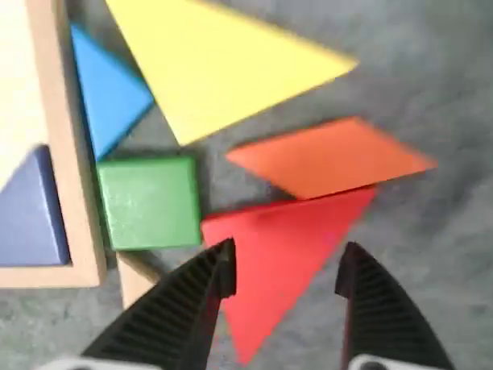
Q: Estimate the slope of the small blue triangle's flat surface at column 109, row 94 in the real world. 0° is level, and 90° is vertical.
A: 1°
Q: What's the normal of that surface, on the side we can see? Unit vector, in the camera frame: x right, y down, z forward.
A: (-0.06, 0.26, -0.96)
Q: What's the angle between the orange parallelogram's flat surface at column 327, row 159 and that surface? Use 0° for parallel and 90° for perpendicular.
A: 1°
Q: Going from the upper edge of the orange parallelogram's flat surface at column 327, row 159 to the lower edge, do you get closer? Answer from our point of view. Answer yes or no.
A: No
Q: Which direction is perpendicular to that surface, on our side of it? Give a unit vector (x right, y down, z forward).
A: (-0.07, 0.24, -0.97)
